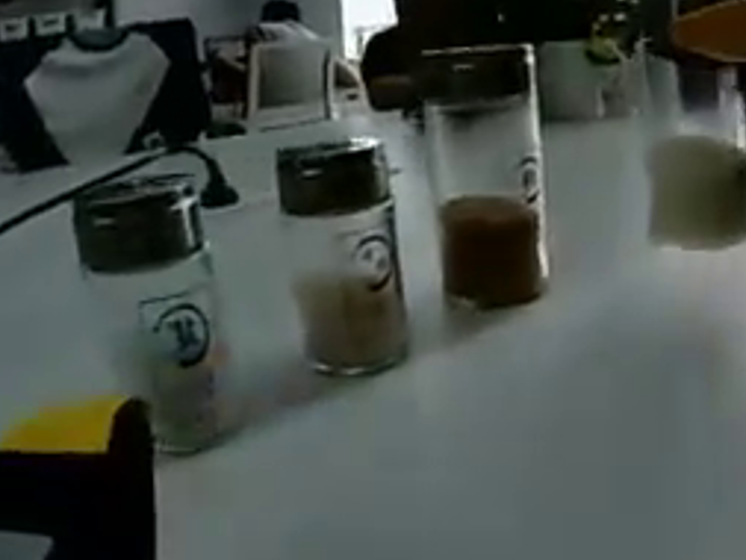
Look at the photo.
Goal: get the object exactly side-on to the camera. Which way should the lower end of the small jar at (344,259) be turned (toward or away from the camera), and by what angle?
turn it 16° toward the camera
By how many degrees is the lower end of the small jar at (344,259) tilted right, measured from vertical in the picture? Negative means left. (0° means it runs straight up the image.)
5
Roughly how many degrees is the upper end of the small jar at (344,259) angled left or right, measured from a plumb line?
3° right
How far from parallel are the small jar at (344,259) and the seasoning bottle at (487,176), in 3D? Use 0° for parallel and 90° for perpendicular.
4°
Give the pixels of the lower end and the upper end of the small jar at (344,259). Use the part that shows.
(356,375) and (337,142)
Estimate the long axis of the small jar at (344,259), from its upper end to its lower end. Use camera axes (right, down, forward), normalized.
(0.06, 0.95, 0.30)
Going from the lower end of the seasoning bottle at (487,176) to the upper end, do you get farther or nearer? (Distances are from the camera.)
nearer
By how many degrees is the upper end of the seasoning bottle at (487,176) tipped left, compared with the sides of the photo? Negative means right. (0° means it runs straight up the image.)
5
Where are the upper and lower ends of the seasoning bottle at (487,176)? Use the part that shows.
(475,46) and (500,306)
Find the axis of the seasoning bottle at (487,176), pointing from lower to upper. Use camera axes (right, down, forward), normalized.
(-0.14, -0.93, -0.33)
